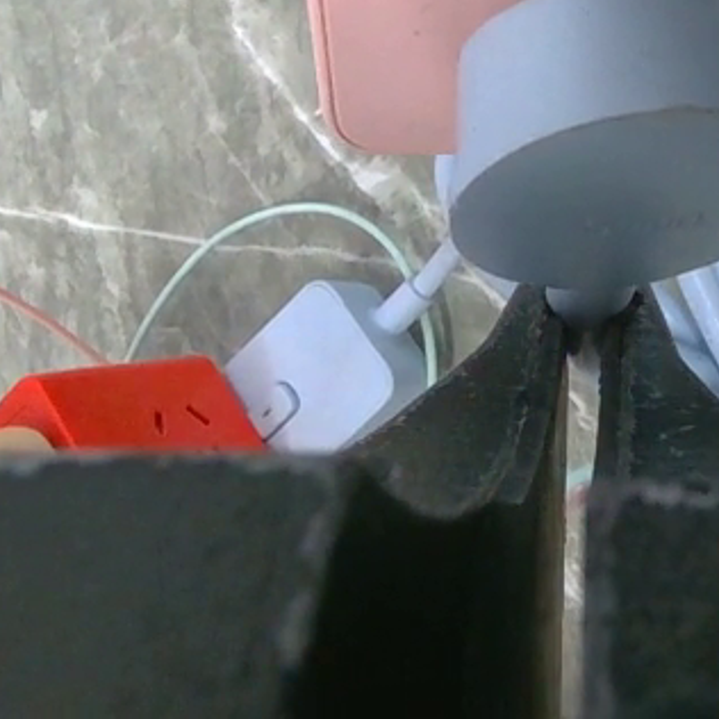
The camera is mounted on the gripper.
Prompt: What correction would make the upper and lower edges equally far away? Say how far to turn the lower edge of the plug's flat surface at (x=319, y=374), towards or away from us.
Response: turn it 3 degrees towards us

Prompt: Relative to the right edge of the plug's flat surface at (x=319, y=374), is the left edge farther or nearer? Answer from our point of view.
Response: farther

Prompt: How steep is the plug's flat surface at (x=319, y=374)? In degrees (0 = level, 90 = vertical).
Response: 3 degrees

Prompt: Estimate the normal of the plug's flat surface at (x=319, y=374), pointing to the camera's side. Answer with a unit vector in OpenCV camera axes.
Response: [-0.49, 0.04, -0.87]

